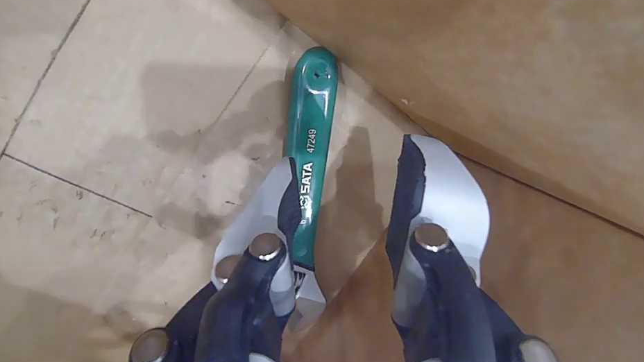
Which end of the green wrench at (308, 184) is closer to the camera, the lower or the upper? the upper end
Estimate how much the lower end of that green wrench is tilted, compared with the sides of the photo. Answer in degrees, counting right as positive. -3
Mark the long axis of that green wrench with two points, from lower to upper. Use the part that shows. (302, 329) and (314, 46)
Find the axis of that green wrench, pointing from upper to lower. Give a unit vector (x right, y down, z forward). x=-0.05, y=0.93, z=0.36
